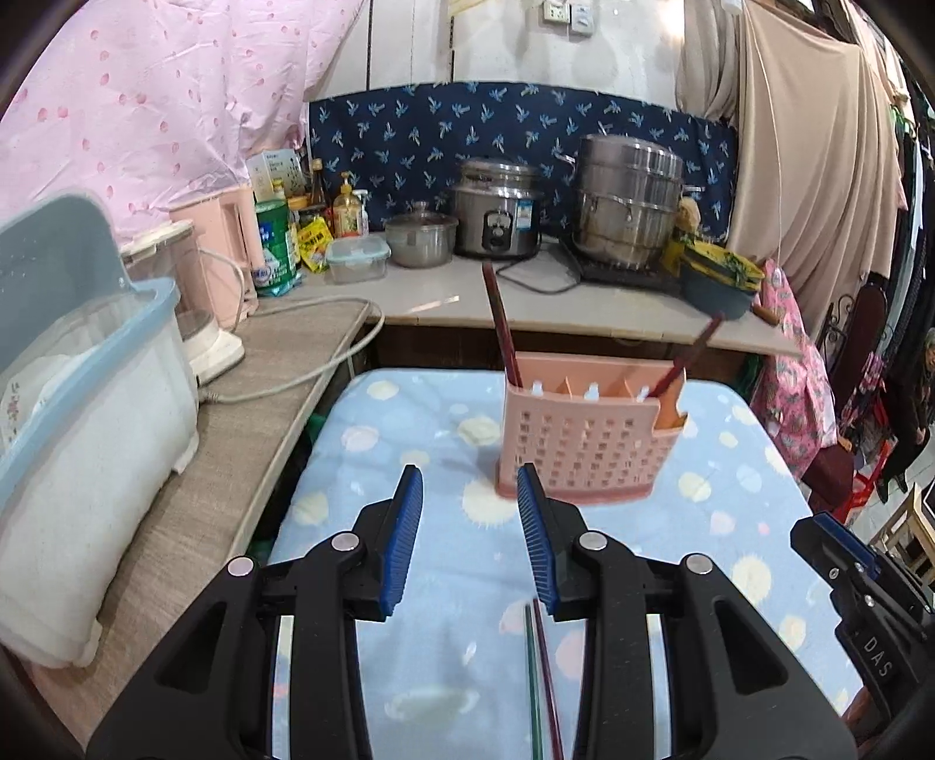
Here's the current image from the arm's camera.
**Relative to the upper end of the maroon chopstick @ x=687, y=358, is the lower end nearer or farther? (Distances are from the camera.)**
Farther

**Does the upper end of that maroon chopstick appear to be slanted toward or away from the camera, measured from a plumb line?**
Away from the camera

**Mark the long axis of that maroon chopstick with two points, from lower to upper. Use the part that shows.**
x=650, y=400 and x=722, y=315

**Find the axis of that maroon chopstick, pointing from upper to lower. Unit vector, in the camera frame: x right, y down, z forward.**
x=-0.42, y=0.70, z=0.58

